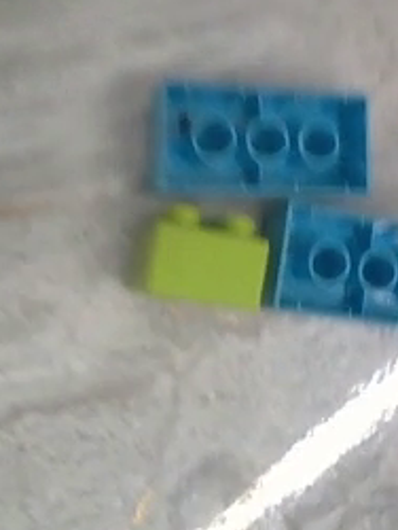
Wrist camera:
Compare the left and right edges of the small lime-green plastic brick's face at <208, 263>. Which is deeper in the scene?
The right edge
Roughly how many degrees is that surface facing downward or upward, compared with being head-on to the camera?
1 deg downward
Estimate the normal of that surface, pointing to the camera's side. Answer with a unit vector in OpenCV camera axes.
x=0.24, y=0.02, z=-0.97
